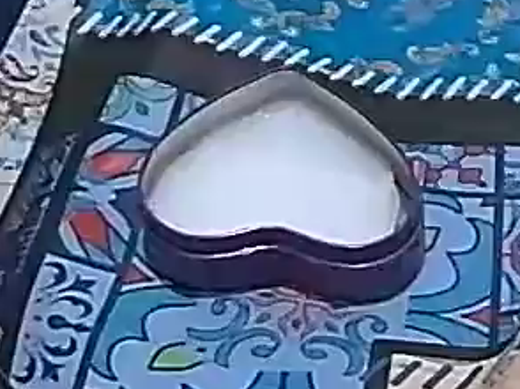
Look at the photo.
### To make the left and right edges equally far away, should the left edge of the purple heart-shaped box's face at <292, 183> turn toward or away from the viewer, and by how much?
turn it toward the viewer by 6 degrees

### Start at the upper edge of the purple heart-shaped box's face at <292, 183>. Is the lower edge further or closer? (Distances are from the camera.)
closer

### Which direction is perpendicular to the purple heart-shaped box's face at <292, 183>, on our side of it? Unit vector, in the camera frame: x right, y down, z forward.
x=-0.09, y=-0.65, z=-0.75

